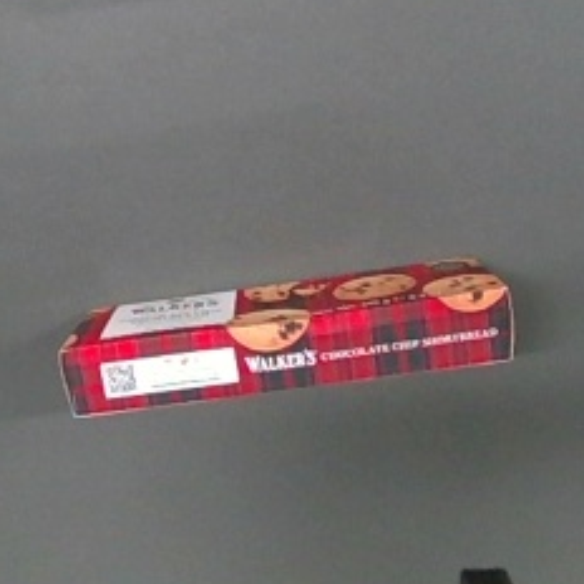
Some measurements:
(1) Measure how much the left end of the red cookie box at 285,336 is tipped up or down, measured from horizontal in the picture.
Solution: down by 9 deg
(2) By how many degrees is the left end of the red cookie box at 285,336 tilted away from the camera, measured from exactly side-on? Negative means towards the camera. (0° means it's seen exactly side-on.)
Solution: -3
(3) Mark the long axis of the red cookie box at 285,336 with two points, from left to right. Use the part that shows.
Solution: 61,370 and 511,301
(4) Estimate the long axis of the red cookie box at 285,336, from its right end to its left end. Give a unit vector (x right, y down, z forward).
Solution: (-0.99, 0.15, -0.07)
